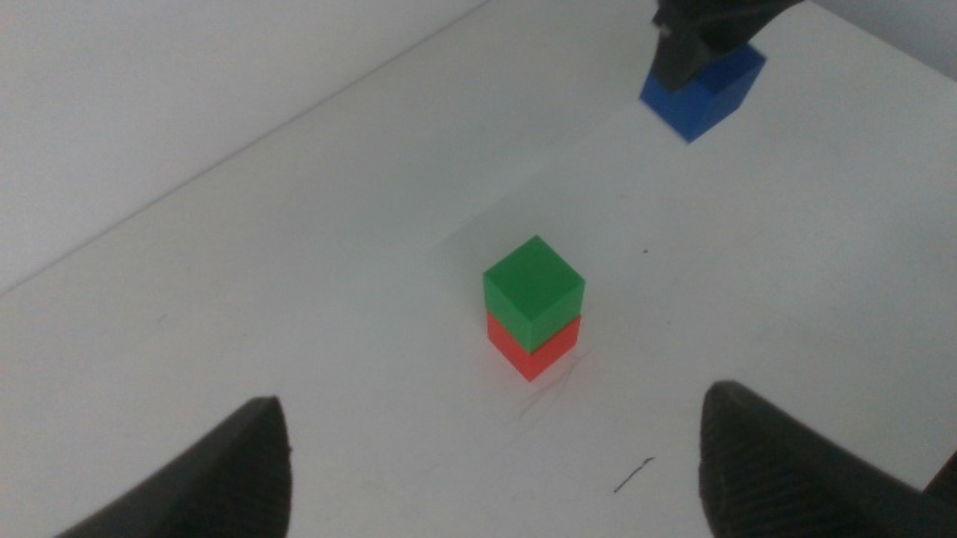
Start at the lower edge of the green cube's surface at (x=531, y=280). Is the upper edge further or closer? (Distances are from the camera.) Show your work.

Normal (right, down, forward): x=-0.04, y=-0.44, z=-0.90
Result: further

